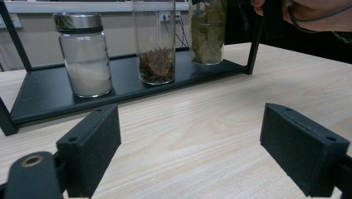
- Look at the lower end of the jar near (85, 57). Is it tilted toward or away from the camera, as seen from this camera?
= away from the camera
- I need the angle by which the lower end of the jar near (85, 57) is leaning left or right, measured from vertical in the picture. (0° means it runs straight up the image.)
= right by 12 deg
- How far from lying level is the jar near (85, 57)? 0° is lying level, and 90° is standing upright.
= 88 deg
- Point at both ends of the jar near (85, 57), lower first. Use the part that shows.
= (93, 96) and (76, 12)
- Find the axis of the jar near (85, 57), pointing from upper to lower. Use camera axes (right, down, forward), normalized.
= (-0.02, 0.89, 0.45)
